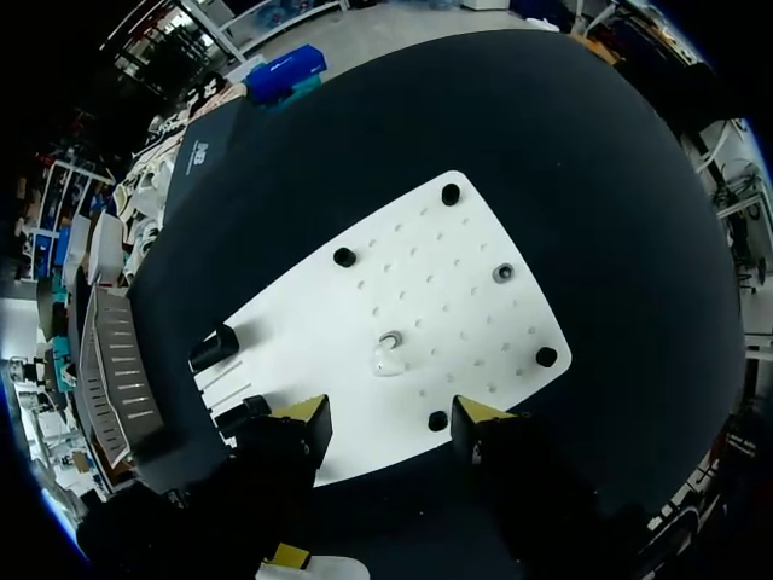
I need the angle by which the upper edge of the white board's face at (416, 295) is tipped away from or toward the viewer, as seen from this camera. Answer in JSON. {"direction": "away", "degrees": 4}
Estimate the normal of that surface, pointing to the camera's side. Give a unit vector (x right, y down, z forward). x=-0.19, y=-0.09, z=-0.98
